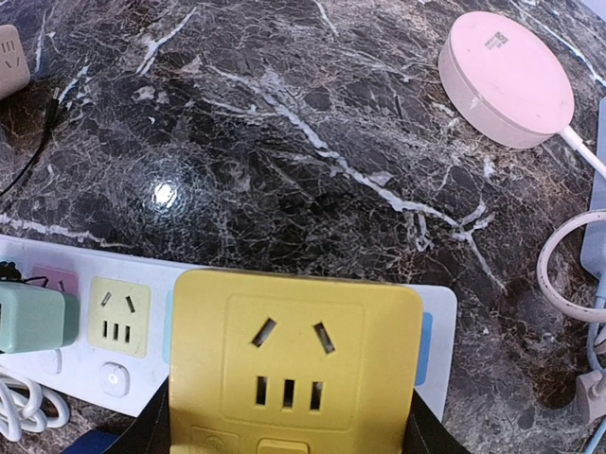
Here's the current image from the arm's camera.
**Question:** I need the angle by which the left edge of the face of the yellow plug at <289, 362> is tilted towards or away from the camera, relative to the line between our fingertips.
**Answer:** 2 degrees away from the camera

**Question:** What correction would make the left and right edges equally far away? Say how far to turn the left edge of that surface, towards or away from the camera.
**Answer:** turn it 3 degrees towards the camera

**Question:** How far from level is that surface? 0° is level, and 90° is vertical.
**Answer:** 4 degrees

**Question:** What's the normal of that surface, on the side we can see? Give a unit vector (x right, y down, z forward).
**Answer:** [-0.01, -0.13, -0.99]

